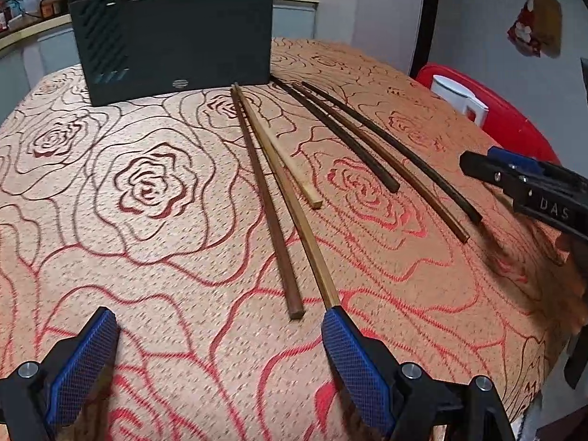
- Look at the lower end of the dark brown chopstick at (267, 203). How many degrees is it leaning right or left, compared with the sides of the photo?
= Right by 16 degrees.
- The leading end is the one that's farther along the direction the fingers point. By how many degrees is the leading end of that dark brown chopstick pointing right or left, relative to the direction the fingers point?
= Left by 5 degrees.
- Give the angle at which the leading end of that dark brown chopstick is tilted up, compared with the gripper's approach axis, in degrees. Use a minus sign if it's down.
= 33
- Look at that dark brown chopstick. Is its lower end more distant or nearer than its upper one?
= Nearer.
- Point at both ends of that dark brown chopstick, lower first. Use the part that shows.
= (297, 319) and (231, 88)
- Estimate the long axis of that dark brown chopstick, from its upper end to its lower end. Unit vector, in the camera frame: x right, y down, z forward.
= (0.25, 0.71, -0.66)
